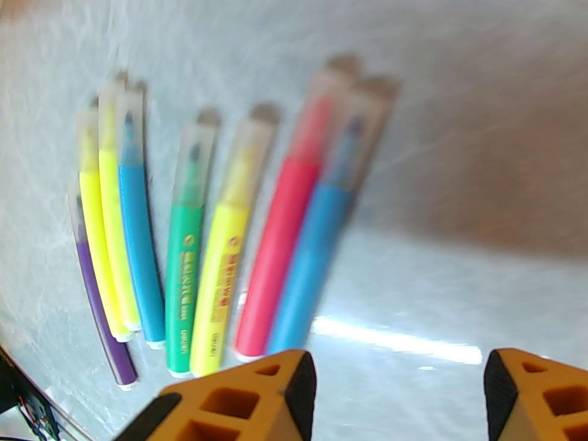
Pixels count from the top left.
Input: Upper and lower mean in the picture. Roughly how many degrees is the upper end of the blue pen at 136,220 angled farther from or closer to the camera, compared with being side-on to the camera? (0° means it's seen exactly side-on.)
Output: 5° closer.
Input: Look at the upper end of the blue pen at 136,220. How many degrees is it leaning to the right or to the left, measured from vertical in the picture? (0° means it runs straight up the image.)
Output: 6° left.
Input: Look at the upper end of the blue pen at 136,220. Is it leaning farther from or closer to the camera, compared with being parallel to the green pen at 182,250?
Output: Farther.
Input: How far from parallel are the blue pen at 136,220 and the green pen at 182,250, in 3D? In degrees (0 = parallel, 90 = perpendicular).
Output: 16°.
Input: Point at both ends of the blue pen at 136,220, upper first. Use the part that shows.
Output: 131,89 and 160,348
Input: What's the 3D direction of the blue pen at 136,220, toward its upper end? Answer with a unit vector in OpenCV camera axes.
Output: [-0.09, -0.99, -0.11]
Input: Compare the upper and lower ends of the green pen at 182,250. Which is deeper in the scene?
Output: Lower.
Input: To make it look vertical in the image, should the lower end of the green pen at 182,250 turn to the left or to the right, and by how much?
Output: Turn it 4° right.
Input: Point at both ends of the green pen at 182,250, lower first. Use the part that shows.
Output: 180,377 and 200,122
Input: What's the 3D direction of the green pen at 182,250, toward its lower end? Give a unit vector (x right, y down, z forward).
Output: [-0.17, 0.97, 0.19]
